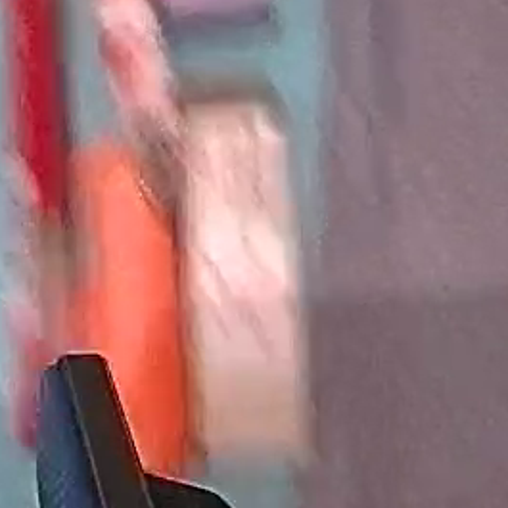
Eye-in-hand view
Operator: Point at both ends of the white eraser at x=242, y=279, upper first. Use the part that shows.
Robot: x=230, y=96 and x=249, y=462
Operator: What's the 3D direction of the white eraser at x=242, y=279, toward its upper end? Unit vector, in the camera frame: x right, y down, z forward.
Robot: [-0.06, -0.86, 0.50]
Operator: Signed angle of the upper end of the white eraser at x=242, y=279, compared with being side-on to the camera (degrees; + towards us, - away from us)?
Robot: -30
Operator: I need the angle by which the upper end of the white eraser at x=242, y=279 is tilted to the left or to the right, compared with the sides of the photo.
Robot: 3 degrees left
